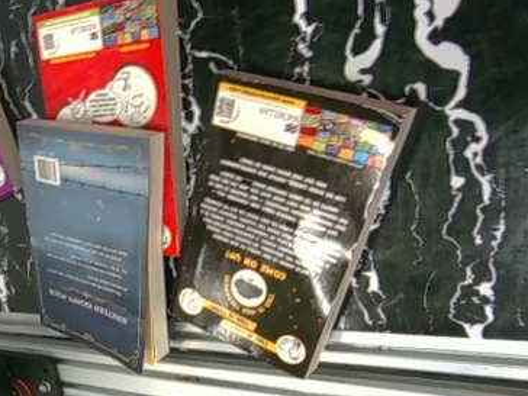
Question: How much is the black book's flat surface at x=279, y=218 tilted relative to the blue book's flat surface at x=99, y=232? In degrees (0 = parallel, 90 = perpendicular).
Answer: 3 deg

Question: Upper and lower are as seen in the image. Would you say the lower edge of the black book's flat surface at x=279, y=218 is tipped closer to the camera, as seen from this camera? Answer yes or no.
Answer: no

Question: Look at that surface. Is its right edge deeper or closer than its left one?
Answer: closer

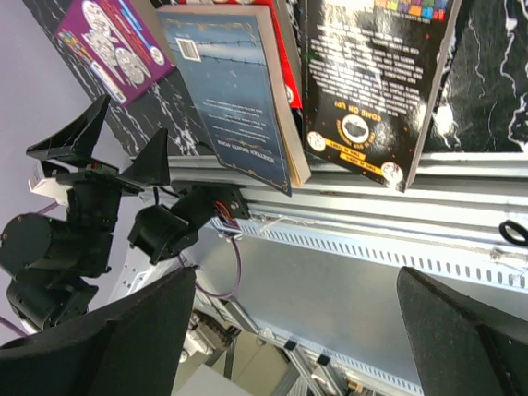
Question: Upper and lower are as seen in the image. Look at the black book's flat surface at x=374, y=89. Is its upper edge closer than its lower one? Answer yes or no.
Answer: yes

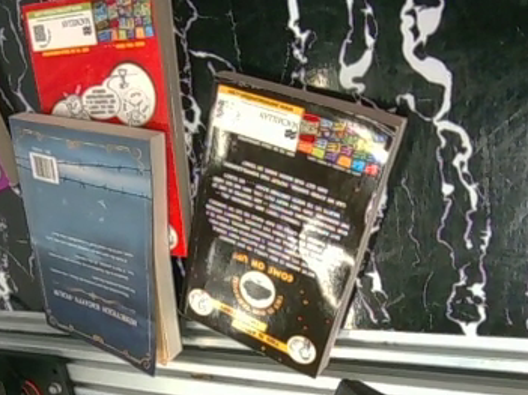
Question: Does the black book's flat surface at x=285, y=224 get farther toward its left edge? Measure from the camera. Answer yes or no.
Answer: yes

